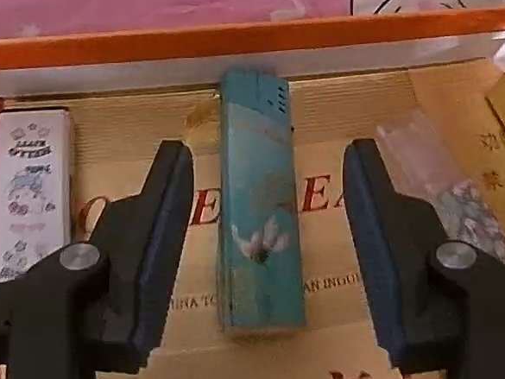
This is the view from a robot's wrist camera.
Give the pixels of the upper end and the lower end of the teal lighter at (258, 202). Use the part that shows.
(257, 69) and (259, 334)
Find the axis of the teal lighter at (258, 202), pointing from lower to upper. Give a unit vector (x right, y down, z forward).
(0.00, -0.94, 0.33)
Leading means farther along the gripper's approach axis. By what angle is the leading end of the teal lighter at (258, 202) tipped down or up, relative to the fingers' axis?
37° up
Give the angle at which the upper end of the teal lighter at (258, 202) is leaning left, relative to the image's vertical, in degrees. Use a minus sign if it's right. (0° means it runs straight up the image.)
0
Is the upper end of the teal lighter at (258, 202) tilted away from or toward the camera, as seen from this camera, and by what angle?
19° away from the camera
